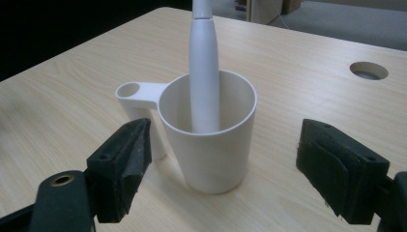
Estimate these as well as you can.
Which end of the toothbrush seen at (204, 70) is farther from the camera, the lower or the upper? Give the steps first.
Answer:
Ends: upper (202, 0); lower (205, 132)
Axis, lower to upper (right, down, forward): [-0.02, -0.94, -0.34]
Result: Lower
